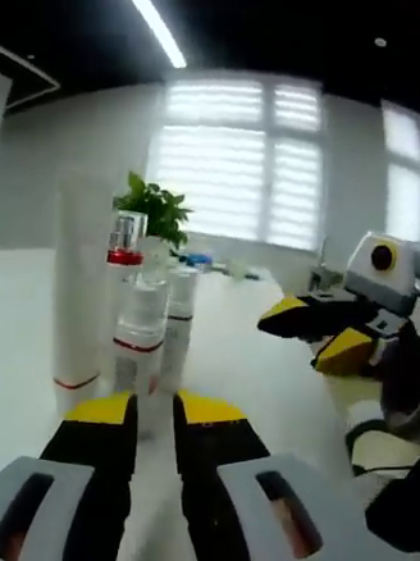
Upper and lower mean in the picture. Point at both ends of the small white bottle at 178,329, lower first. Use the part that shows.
169,392 and 185,266
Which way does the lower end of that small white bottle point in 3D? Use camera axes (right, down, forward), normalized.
(-0.12, 0.97, 0.19)
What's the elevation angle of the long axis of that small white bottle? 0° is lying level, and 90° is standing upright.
87 deg
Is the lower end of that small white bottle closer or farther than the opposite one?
farther
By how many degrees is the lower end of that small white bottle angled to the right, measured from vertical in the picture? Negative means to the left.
-7
